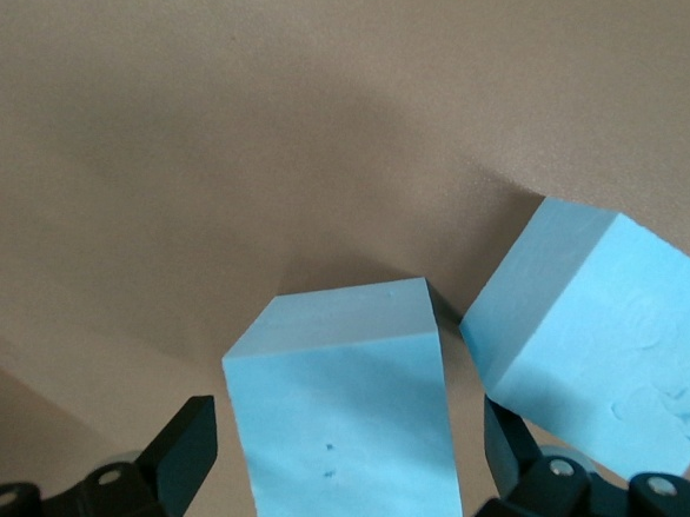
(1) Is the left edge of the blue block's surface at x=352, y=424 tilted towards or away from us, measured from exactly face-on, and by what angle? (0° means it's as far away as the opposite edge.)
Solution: away by 6 deg
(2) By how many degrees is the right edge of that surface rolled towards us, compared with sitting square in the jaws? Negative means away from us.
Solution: 2
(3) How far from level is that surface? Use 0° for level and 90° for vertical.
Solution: 2 deg
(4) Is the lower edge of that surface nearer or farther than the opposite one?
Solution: farther
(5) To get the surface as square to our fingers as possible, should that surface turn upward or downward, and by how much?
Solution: 0 deg
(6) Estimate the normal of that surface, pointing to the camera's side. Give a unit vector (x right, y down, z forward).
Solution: (-0.11, 0.17, -0.98)
